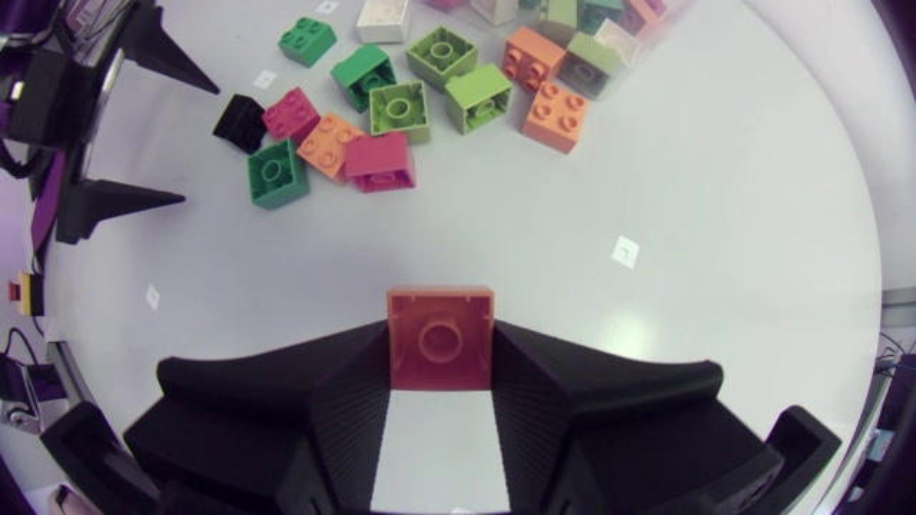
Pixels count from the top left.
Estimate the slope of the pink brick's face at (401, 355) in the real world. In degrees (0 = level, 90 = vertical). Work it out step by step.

Normal (right, down, forward): [0.00, 0.02, -1.00]
Up: [-0.01, -0.10, -1.00]
Result: 6 degrees

